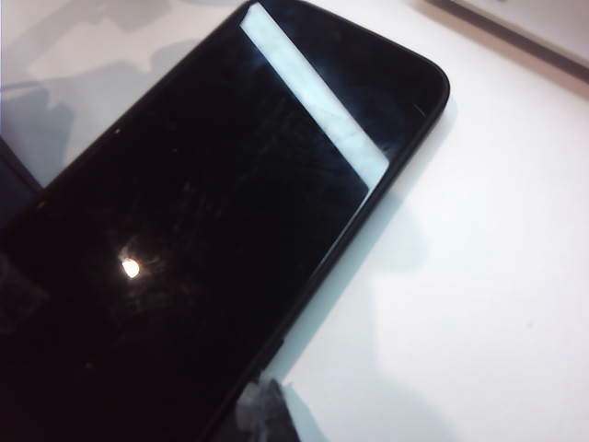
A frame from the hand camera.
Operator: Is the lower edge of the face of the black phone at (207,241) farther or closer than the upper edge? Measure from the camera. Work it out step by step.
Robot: Normal (right, down, forward): [-0.11, -0.44, -0.89]
Result: closer
